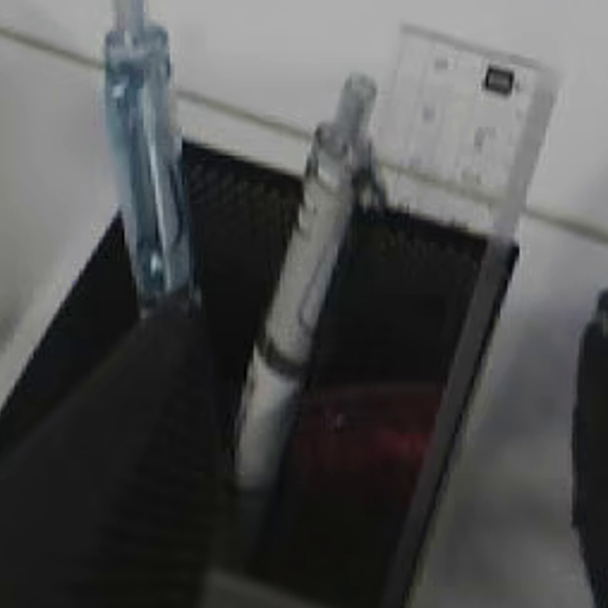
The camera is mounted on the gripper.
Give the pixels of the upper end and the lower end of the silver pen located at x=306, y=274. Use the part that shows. x=363, y=75 and x=245, y=489
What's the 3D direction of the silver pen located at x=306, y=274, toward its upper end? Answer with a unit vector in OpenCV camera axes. [0.23, -0.81, -0.54]
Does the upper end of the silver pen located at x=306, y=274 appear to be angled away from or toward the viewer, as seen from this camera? toward
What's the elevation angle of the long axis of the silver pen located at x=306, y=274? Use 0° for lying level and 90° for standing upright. 56°
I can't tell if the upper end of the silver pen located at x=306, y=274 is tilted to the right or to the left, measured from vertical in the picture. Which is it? right
